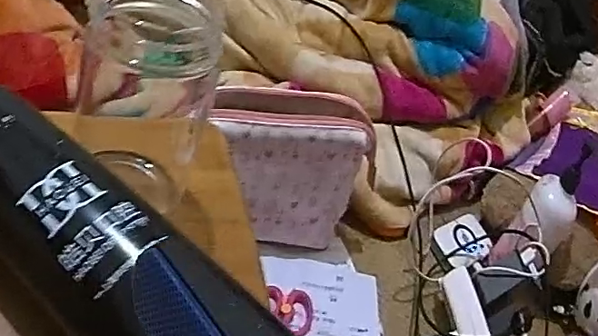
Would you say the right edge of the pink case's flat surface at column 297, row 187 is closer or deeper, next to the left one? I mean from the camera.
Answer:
Deeper
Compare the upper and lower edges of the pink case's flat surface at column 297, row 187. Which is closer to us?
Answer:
The upper edge
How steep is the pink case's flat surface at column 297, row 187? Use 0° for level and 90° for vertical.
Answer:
81°
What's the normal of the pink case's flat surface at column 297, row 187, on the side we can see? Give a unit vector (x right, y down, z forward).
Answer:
[0.32, 0.55, -0.77]
